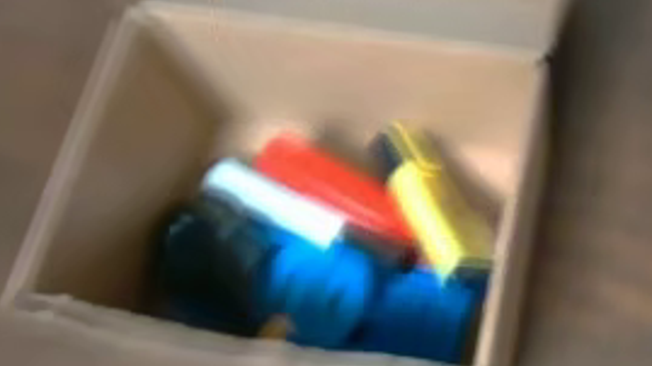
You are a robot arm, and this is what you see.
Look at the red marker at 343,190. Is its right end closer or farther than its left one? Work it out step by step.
Ends: right 417,239; left 267,139
Axis, left to right (right, down, forward): (0.71, 0.49, -0.50)
Result: closer
